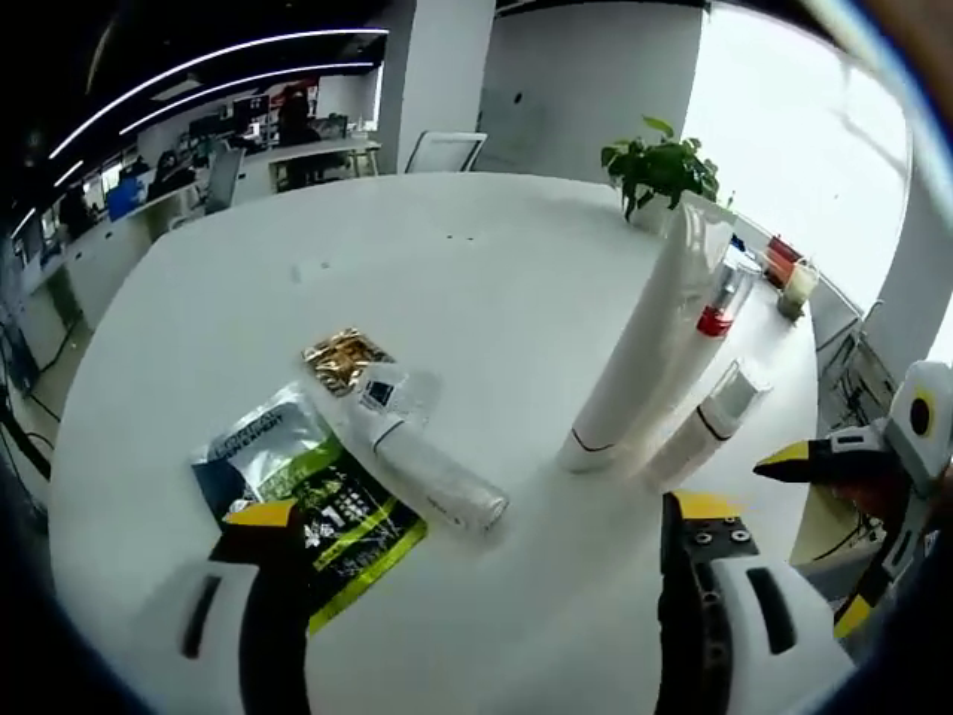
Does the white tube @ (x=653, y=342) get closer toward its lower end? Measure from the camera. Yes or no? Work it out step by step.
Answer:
Ends: lower (x=573, y=473); upper (x=711, y=203)
Axis, upper to lower (right, down, forward): (-0.09, 0.74, 0.66)
Result: no
